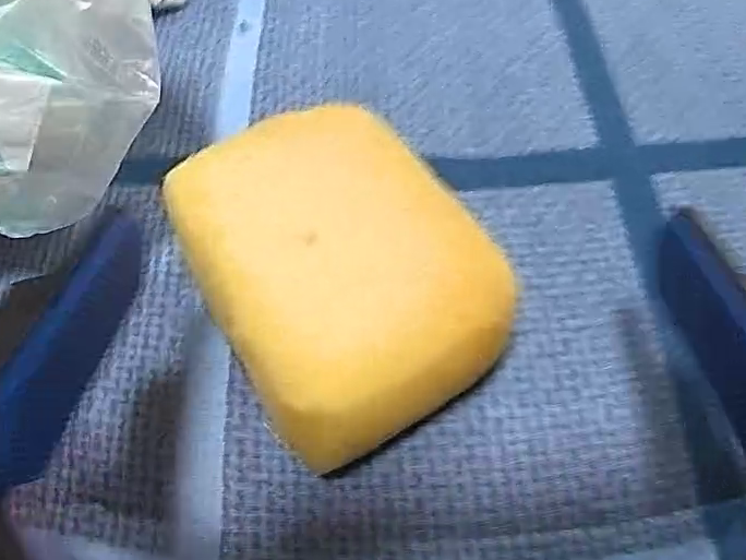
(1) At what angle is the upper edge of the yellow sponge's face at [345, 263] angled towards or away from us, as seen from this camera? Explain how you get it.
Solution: Normal (right, down, forward): (-0.04, -0.42, -0.91)
Result: away by 26 degrees
